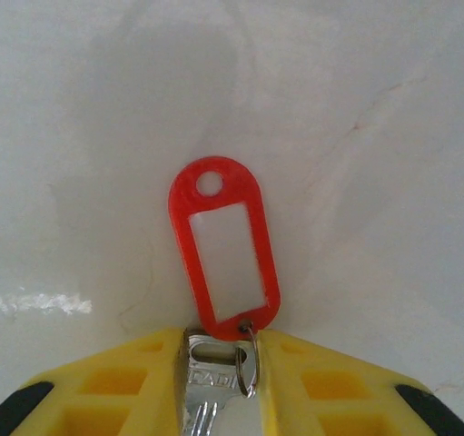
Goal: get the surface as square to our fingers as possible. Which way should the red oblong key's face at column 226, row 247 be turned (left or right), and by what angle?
turn it left by 8 degrees
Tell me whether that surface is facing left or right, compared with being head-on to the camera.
right
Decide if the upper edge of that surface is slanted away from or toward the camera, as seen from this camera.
toward the camera
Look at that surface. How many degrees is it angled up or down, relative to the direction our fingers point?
up by 6 degrees
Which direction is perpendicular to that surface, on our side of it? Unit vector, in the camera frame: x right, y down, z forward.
x=0.16, y=0.35, z=-0.92
